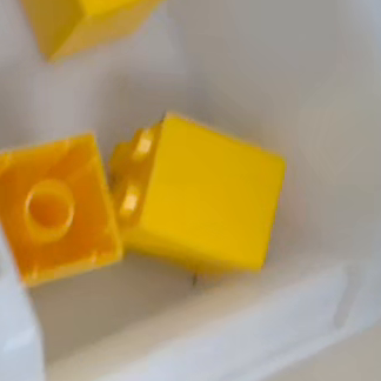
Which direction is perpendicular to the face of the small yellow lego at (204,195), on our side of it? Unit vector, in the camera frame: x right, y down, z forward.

x=0.41, y=-0.18, z=-0.89

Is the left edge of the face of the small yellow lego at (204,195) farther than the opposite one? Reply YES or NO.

NO

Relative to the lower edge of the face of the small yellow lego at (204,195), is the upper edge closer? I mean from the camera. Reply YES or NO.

NO

